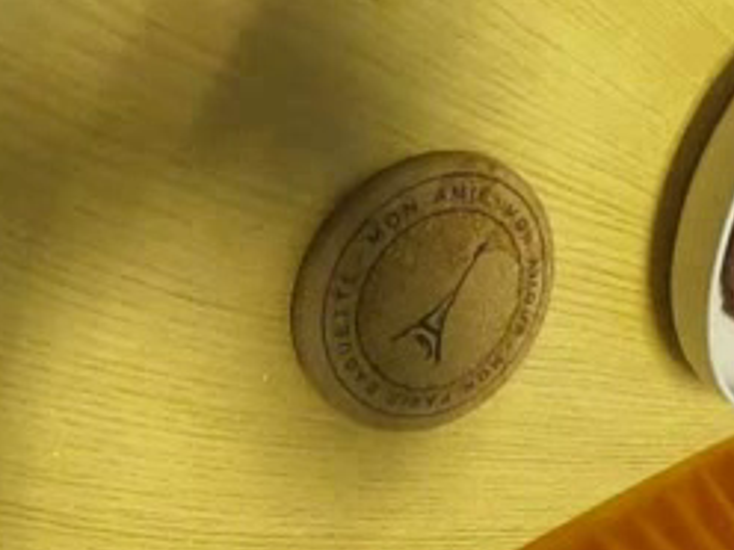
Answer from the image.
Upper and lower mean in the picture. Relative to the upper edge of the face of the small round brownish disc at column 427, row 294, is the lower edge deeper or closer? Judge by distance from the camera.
deeper
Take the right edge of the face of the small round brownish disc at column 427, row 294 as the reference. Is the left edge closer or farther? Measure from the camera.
closer
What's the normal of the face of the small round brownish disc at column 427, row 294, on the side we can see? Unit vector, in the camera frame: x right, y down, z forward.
x=0.59, y=0.35, z=-0.73
